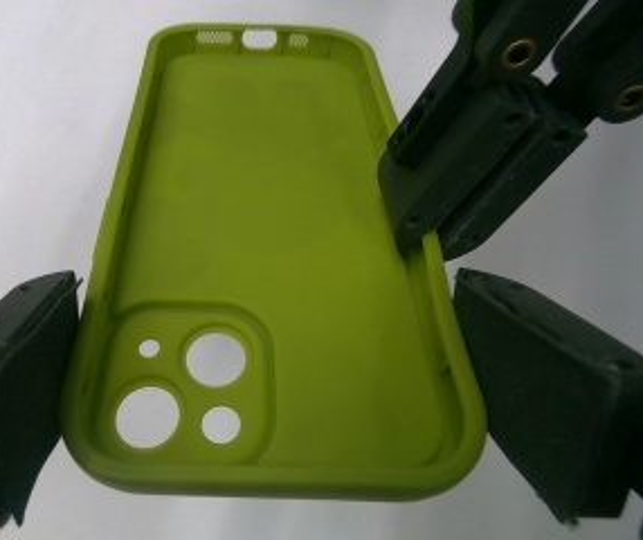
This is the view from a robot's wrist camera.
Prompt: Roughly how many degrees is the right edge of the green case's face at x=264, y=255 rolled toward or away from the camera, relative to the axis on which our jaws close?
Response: Toward the camera by 1°.

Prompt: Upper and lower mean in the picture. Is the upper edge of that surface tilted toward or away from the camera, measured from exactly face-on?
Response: Away from the camera.

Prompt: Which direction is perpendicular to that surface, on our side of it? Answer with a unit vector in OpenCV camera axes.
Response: x=0.16, y=-0.60, z=-0.78

